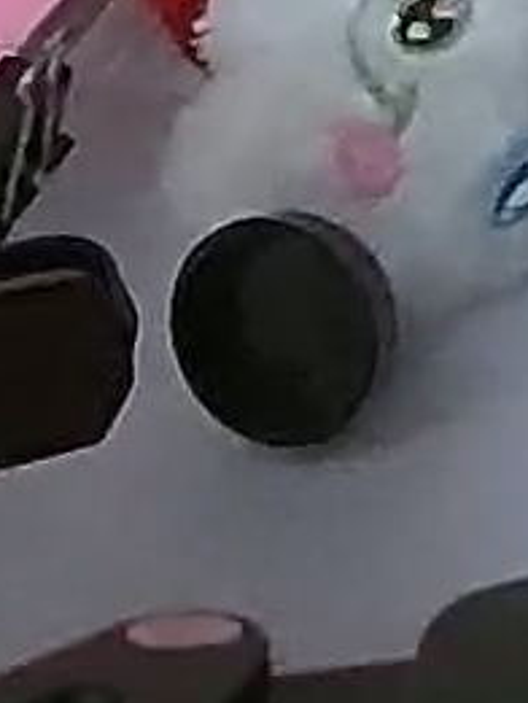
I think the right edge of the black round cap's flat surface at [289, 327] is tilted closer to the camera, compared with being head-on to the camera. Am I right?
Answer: yes
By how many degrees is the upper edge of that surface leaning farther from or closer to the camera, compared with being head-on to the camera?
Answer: 11 degrees closer
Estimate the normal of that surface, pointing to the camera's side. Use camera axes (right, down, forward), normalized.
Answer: [-0.42, 0.18, -0.89]
